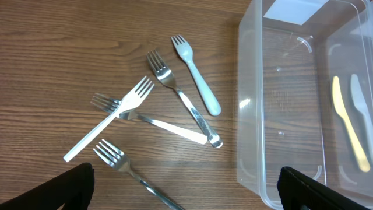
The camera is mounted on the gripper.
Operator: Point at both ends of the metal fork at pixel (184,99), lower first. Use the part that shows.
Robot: (220,146) and (147,52)
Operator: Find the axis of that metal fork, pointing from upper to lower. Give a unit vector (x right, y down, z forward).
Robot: x=0.61, y=0.79, z=-0.07
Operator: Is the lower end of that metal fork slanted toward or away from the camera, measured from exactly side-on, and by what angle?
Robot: 6 degrees toward.
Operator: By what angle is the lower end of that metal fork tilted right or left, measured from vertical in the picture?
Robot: 38 degrees right.
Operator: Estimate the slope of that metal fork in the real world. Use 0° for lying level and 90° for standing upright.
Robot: 2 degrees.
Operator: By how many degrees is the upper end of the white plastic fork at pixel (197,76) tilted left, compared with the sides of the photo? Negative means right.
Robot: 27
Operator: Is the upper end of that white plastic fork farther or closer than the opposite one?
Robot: Farther.
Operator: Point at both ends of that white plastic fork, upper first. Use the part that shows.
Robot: (175,34) and (217,115)
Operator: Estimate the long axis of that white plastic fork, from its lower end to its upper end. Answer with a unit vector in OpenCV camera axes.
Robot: x=-0.44, y=-0.89, z=0.12
